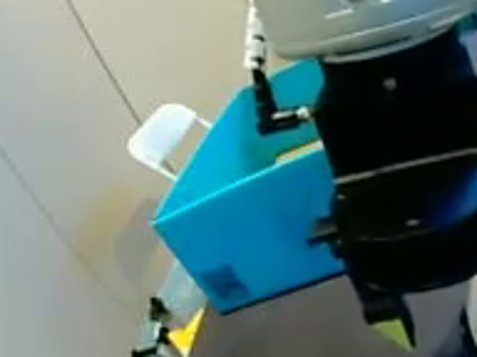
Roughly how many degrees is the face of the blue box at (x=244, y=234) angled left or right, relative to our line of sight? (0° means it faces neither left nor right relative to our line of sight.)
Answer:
left by 15°
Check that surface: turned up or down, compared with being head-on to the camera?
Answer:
down
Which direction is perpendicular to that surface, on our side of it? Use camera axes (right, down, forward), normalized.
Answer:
(-0.23, 0.52, -0.82)
